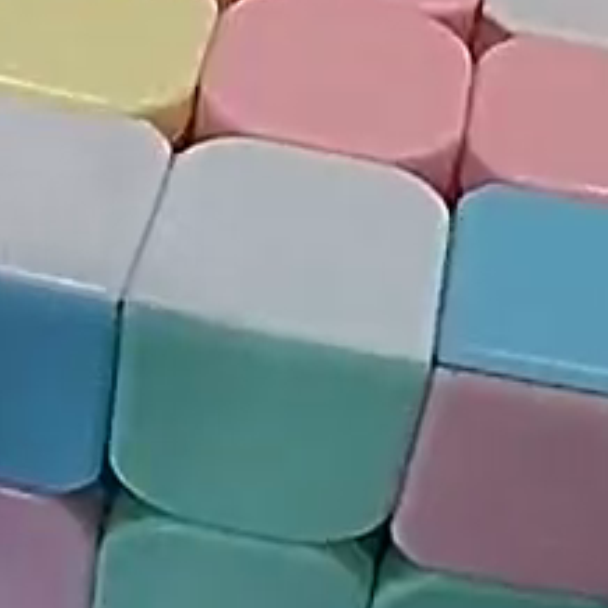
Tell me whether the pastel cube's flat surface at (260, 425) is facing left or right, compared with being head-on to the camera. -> left
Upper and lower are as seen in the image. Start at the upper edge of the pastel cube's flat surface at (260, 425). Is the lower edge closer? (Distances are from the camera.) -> no
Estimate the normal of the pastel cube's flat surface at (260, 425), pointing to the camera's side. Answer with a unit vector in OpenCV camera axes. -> [-0.14, 0.63, -0.76]
